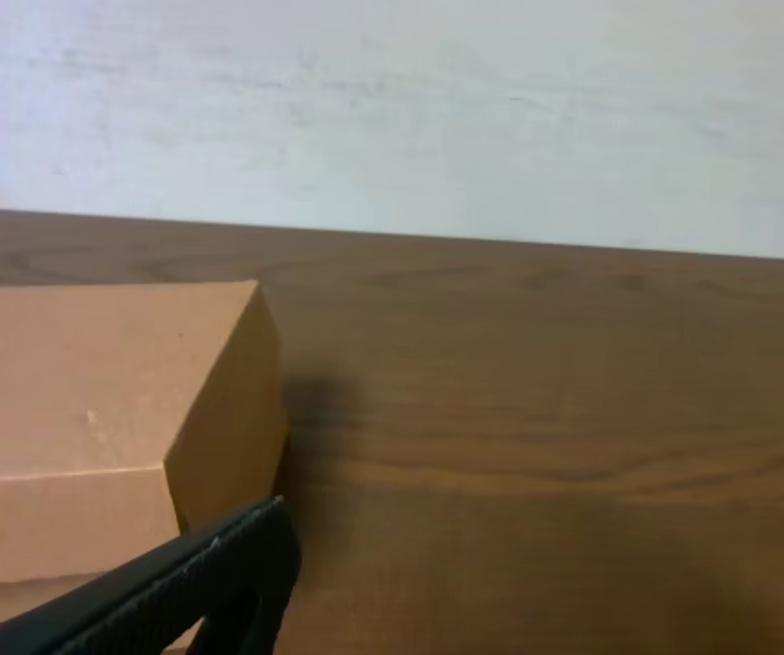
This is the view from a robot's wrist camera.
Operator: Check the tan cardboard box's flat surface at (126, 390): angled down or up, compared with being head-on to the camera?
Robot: Up.
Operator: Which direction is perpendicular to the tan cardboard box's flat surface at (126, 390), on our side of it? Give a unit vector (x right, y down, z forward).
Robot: [-0.06, -0.87, -0.50]
